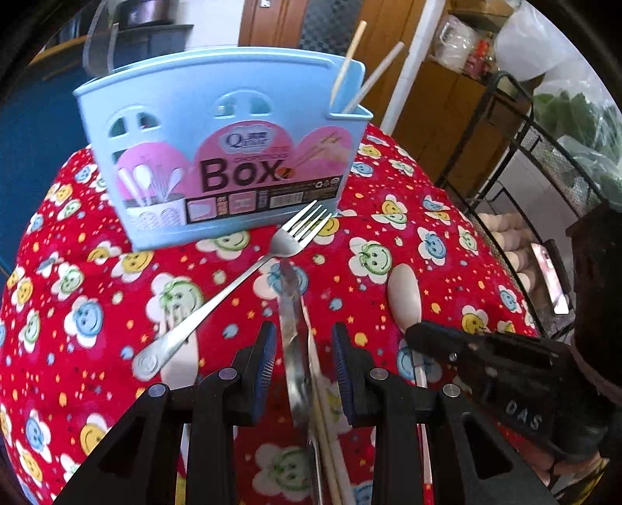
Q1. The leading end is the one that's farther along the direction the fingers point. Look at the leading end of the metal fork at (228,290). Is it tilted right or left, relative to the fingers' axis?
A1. right

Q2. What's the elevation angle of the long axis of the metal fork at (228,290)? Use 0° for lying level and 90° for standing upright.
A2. 1 degree

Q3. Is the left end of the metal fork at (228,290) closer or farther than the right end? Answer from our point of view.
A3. closer

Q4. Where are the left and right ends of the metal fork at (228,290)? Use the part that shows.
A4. (134,375) and (328,209)

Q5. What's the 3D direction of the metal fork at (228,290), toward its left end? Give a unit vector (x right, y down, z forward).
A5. x=-0.61, y=0.56, z=-0.56

